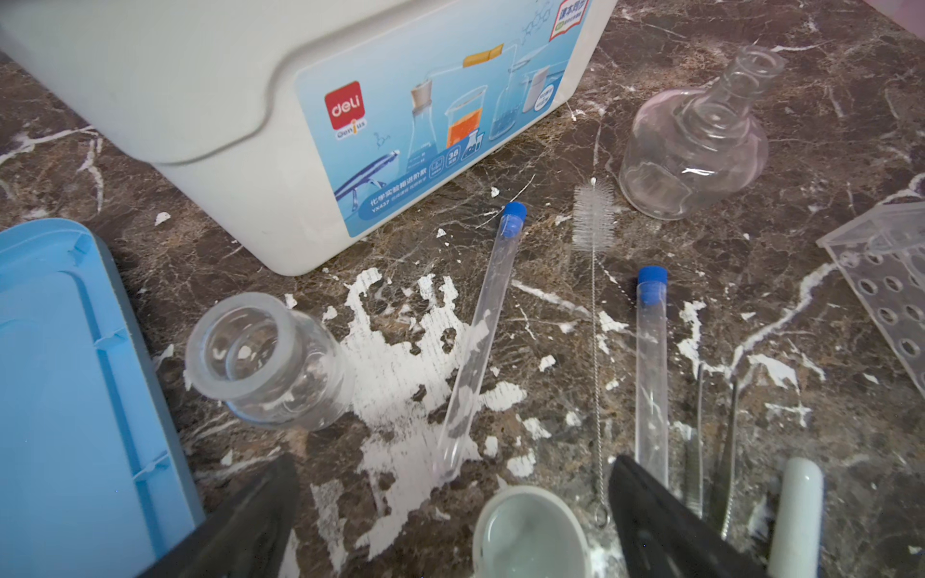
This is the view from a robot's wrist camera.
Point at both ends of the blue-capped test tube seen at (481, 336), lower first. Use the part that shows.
(441, 483) and (517, 202)

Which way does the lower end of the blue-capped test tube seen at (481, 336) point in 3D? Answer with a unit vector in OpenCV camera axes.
x=-0.29, y=0.87, z=-0.40

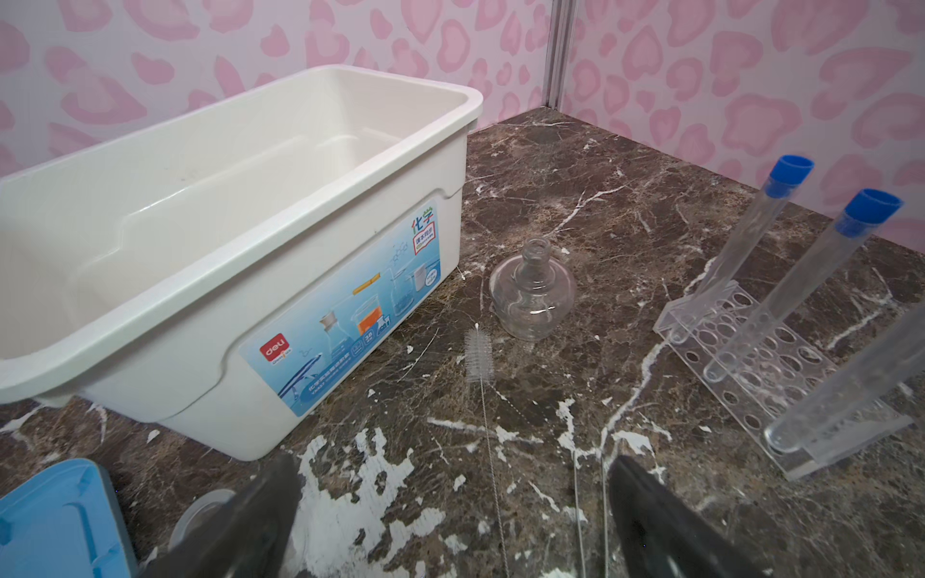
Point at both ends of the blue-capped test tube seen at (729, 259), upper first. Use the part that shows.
(800, 156) and (673, 342)

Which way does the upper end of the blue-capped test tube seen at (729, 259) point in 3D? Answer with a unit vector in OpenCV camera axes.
x=-0.07, y=-0.67, z=-0.74

